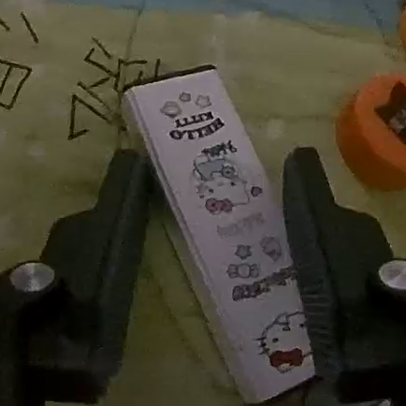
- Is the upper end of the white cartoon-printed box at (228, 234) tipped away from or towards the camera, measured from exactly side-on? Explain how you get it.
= Ends: upper (176, 71); lower (283, 393)
Axis, lower to upper (right, down, forward): x=-0.29, y=-0.94, z=0.20
Result: away from the camera
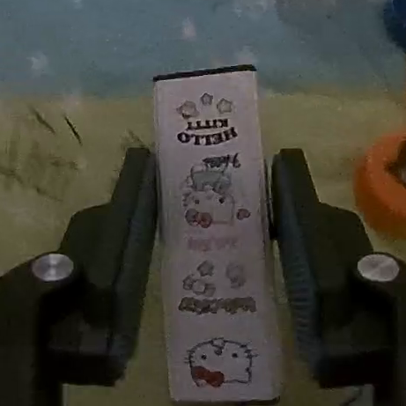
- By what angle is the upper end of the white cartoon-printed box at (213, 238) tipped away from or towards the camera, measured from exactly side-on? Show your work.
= Ends: upper (200, 69); lower (228, 404)
Axis, lower to upper (right, down, forward): x=-0.08, y=-0.99, z=0.08
Result: 1 degree away from the camera
